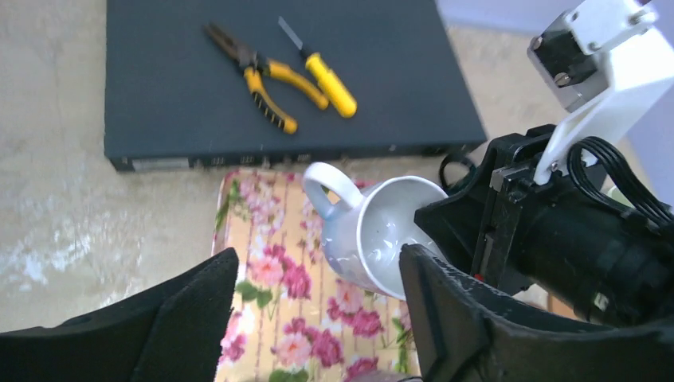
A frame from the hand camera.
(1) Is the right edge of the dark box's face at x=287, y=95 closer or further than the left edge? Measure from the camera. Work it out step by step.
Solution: Normal (right, down, forward): x=0.28, y=-0.36, z=-0.89
Result: further
